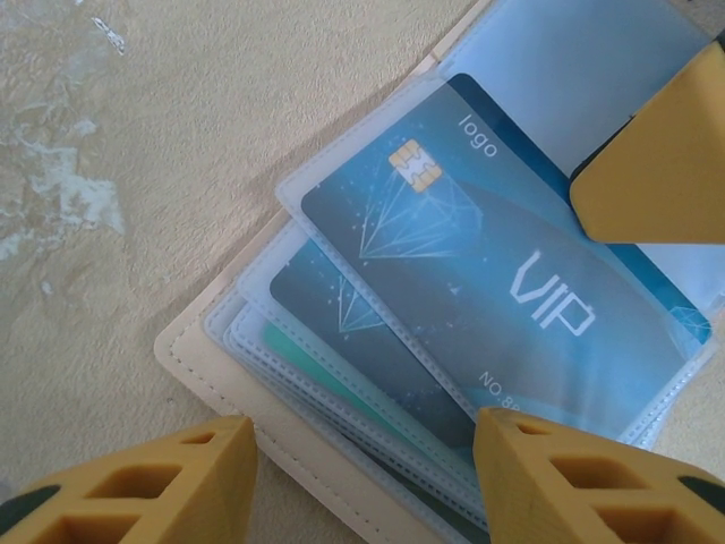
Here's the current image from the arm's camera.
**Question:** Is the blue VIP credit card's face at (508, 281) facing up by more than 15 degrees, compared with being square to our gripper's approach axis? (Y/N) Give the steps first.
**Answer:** Normal (right, down, forward): (0.12, -0.12, -0.99)
Fingers: (0.00, -0.44, 0.90)
Result: Y

